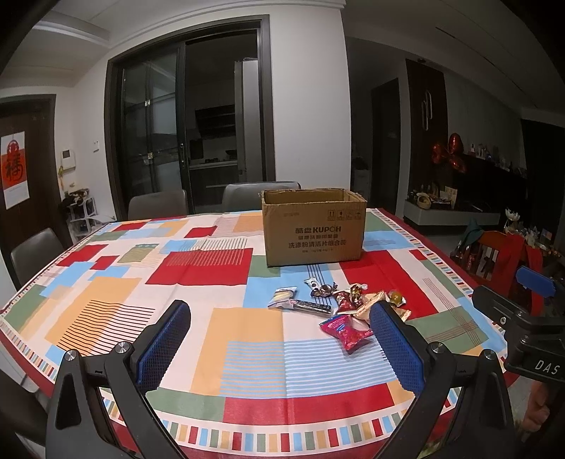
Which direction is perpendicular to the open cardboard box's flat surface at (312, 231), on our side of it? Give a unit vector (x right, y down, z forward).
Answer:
(0.08, 0.39, -0.92)
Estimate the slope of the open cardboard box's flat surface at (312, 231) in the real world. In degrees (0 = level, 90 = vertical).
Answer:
89°
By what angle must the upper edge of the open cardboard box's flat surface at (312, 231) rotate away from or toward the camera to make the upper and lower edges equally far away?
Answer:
Turn it away from the camera by 24°
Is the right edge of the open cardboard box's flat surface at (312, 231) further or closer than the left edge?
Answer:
Further
